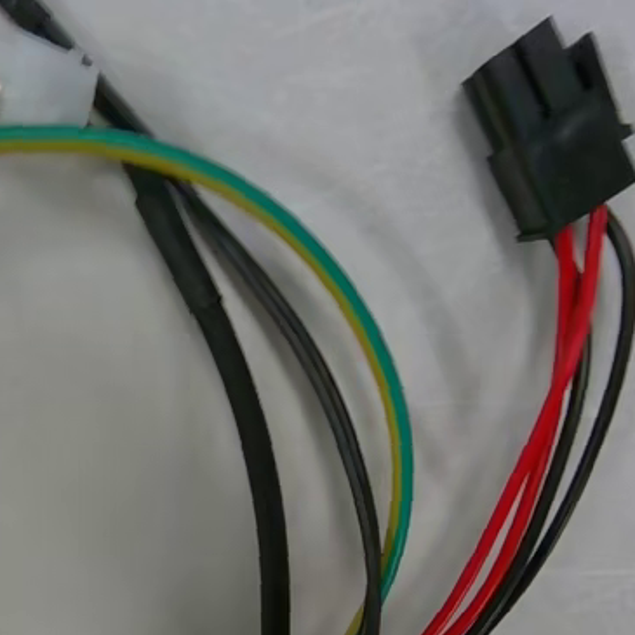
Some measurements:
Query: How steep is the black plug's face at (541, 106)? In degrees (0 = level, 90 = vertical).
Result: 8 deg
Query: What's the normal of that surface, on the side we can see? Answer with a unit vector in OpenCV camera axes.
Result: [-0.07, -0.01, -1.00]
